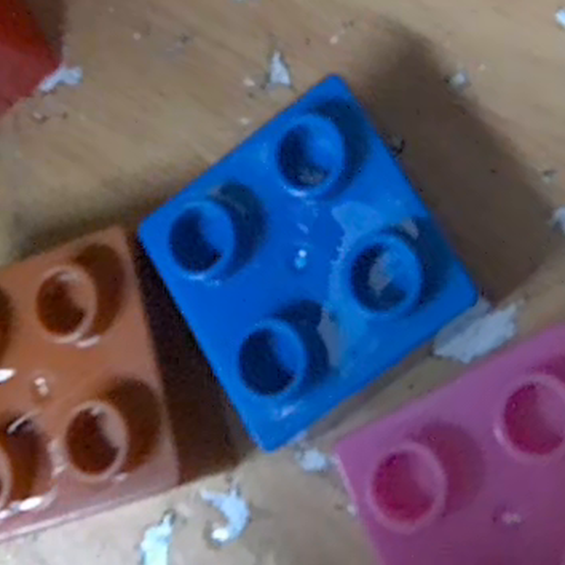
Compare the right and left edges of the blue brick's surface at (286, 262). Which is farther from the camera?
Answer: Left
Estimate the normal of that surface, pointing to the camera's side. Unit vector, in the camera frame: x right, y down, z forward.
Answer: (-0.29, -0.10, -0.95)
